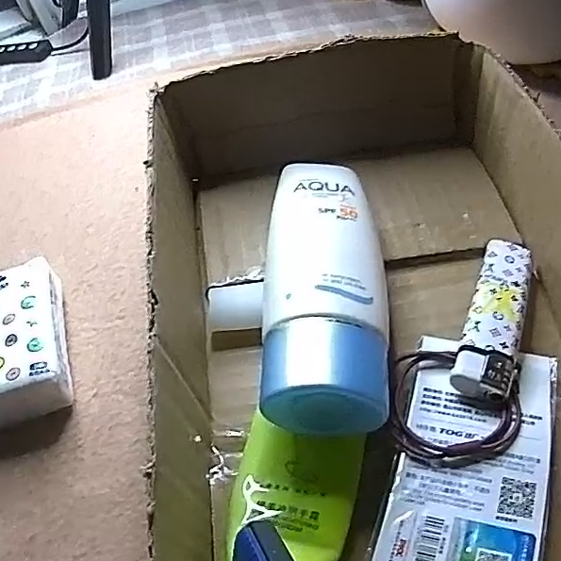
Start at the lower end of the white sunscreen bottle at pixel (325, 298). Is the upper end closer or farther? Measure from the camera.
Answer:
farther
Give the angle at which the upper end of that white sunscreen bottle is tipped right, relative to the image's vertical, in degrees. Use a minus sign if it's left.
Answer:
-2
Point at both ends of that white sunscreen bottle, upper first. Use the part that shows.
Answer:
(315, 162) and (326, 435)
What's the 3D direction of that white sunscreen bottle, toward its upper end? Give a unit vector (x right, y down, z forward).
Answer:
x=0.03, y=-0.68, z=0.73
